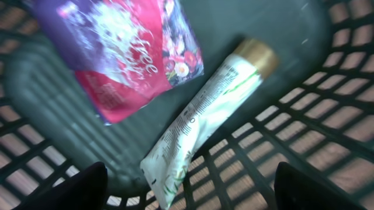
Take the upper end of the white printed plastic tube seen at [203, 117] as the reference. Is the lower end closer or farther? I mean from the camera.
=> farther
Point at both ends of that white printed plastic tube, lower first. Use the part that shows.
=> [141, 190] and [264, 44]
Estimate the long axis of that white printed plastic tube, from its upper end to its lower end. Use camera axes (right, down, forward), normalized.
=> (-0.62, 0.77, 0.17)
